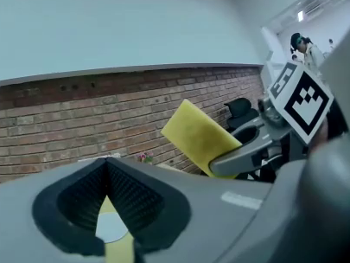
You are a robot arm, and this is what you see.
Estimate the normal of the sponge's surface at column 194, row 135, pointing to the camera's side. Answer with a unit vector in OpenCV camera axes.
x=-0.07, y=0.09, z=-0.99
